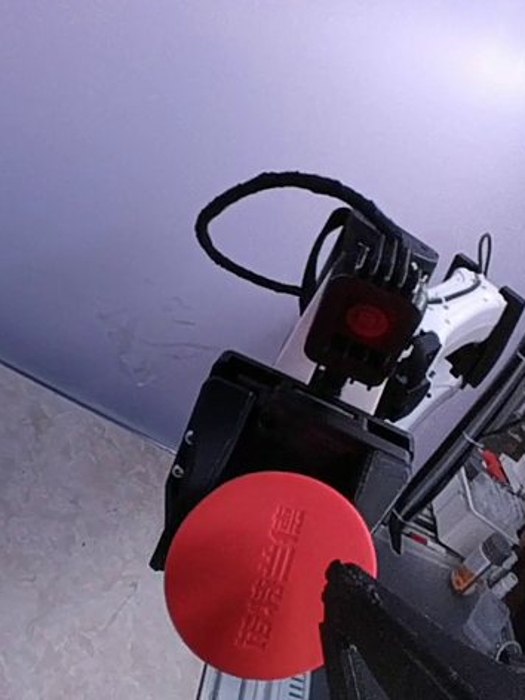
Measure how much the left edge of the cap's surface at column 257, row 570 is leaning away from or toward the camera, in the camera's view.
4° toward the camera
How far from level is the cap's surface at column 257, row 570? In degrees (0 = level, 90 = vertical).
48°
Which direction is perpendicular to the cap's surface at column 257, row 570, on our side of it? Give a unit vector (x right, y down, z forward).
(0.06, -0.36, -0.93)
